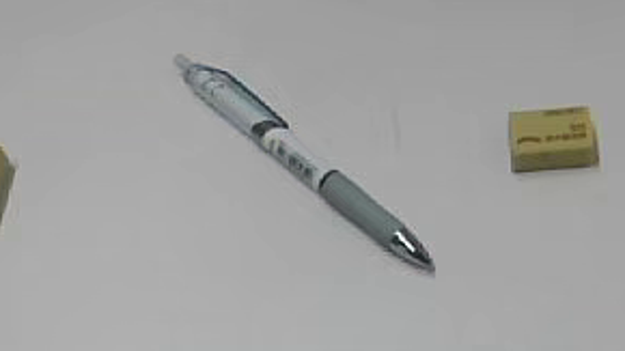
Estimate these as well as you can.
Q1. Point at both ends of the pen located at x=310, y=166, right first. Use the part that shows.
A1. x=431, y=270 and x=179, y=53

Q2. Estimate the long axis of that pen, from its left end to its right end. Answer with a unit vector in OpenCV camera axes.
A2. (0.64, 0.54, -0.55)

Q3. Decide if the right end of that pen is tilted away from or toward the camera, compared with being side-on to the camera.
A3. Toward

